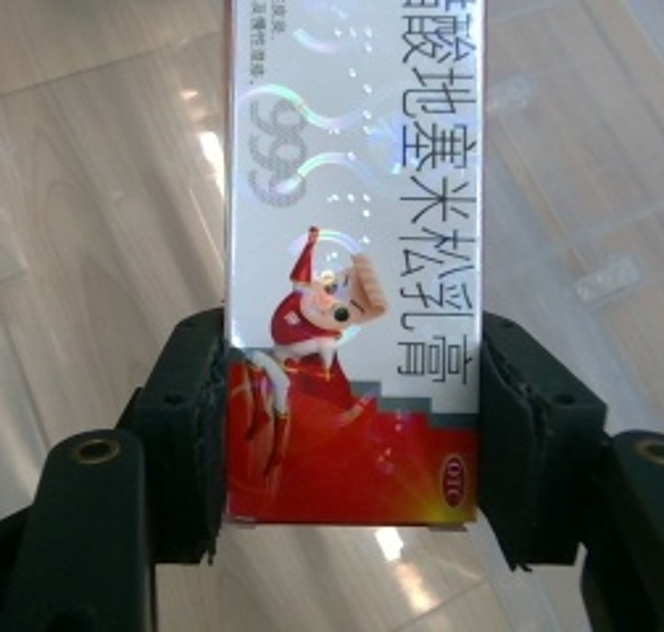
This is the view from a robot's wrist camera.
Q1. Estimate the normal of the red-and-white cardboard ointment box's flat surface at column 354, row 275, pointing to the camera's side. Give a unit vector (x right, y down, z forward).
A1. [0.05, -0.02, -1.00]

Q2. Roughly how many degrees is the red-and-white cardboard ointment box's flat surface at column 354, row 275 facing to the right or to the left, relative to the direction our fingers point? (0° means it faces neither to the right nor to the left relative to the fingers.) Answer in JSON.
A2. {"direction": "left", "degrees": 2}

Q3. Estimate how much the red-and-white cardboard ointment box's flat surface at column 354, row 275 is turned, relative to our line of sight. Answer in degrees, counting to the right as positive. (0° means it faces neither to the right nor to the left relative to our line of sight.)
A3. 5

